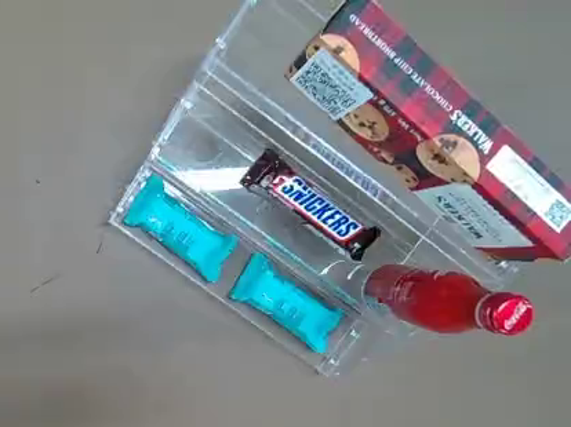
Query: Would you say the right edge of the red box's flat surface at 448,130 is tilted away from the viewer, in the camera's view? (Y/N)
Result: Y
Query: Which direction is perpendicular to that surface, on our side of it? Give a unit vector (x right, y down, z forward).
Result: (0.28, -0.05, -0.96)
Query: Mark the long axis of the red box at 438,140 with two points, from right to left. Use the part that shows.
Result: 565,258 and 320,30
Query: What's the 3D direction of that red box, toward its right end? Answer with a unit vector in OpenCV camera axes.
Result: (0.73, 0.66, 0.16)
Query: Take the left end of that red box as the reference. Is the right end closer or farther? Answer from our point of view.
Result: Farther.
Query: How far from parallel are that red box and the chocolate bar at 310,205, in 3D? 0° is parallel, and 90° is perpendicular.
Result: 5°.
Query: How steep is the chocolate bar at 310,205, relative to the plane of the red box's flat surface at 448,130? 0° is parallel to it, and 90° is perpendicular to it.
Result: 1°.
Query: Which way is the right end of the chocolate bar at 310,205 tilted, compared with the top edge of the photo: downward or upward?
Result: Down.
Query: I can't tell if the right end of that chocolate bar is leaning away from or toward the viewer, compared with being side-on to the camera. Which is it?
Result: Away.
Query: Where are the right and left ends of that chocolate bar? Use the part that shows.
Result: 369,249 and 252,163
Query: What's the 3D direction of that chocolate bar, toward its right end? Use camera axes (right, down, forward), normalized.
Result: (0.79, 0.59, 0.17)
